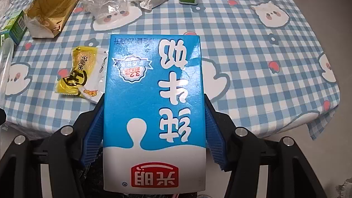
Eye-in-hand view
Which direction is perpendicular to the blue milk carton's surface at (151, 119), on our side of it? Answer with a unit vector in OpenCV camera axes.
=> x=0.14, y=-0.13, z=-0.98
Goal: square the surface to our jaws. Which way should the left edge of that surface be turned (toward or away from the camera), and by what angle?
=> turn it away from the camera by 1 deg
